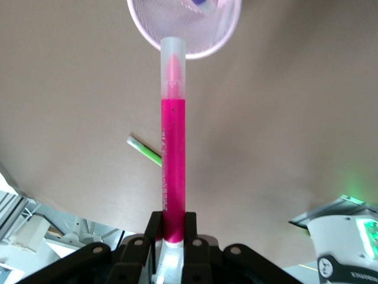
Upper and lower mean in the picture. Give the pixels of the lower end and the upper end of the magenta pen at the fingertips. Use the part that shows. <175, 244> and <171, 37>
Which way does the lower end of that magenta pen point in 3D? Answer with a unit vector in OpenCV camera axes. x=0.01, y=0.99, z=0.13
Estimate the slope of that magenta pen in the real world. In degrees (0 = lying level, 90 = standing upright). 42°
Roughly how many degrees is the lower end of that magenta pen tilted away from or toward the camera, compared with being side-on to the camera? 9° away
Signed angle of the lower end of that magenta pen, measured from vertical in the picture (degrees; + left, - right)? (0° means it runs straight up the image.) -1
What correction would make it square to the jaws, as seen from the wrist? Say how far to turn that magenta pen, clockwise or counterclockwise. 0°
